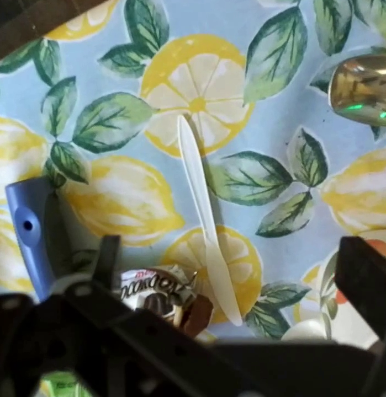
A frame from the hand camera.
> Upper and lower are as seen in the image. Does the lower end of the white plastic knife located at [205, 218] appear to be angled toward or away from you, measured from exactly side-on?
away
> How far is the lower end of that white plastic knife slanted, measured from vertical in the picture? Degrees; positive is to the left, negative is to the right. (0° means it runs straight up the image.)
-13
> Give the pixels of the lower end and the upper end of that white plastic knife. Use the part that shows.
[230, 327] and [181, 114]
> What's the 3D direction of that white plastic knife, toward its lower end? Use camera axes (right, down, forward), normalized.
x=0.22, y=0.95, z=0.23
